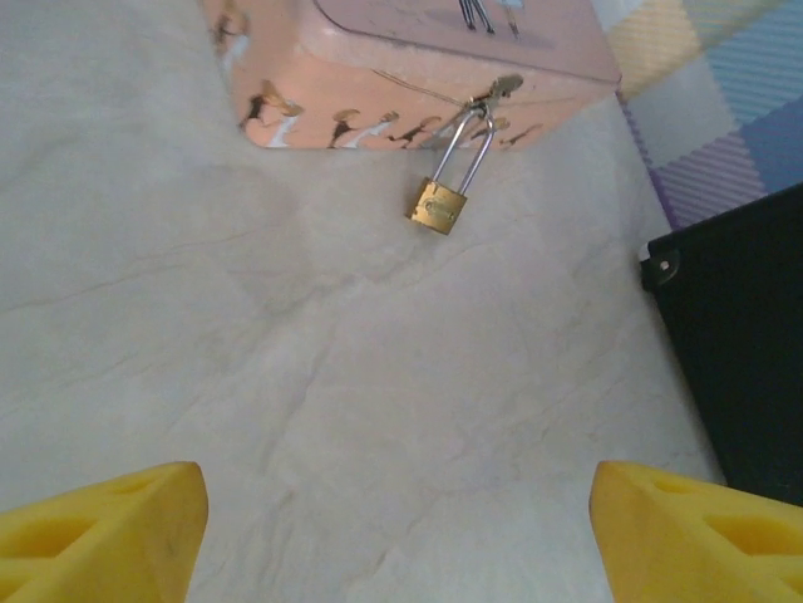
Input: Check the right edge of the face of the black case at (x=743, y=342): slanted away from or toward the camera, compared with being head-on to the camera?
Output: Toward
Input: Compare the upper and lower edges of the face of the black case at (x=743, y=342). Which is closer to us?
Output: Upper
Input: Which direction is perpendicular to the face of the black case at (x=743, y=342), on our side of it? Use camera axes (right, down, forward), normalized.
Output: (-0.77, 0.20, -0.60)
